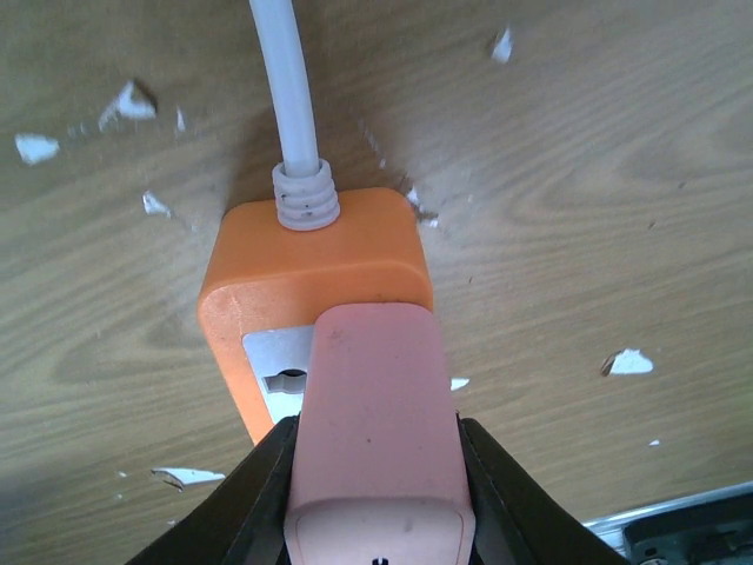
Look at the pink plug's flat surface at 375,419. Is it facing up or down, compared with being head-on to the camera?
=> up
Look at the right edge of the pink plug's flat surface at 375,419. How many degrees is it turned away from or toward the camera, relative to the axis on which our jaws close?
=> 1 degree toward
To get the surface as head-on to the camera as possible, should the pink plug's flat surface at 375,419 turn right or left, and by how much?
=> turn it 2 degrees right
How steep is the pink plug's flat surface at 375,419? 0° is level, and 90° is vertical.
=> 86 degrees
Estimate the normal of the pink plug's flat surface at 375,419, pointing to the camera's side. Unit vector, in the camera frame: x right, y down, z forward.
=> x=-0.03, y=-0.74, z=-0.67
